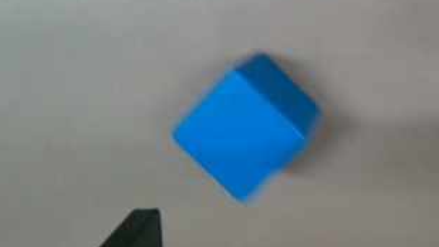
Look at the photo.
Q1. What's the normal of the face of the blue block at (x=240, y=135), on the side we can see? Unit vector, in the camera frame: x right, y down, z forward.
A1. x=-0.28, y=0.29, z=-0.92

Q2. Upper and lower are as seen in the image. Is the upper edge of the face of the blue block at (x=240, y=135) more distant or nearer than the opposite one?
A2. nearer

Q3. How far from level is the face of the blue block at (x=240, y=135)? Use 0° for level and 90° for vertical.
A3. 1°

